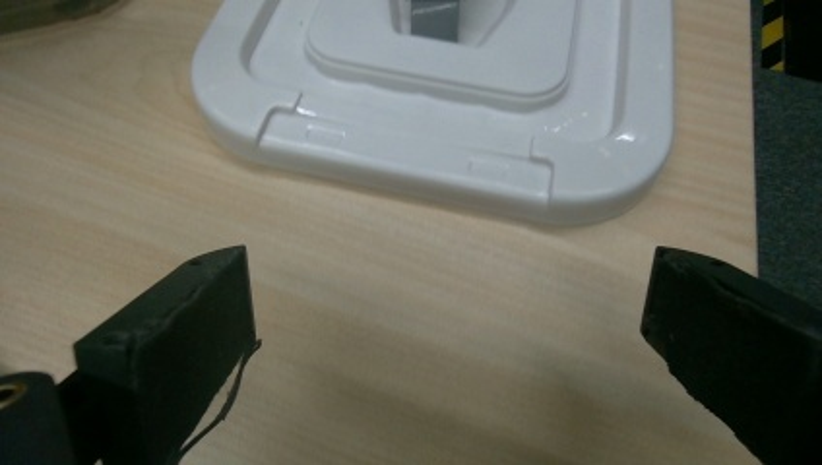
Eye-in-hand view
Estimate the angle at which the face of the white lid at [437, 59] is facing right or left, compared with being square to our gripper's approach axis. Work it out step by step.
Normal (right, down, forward): [0.04, -0.45, -0.89]
Fingers: [-0.01, -0.31, 0.95]
Result: 3° right
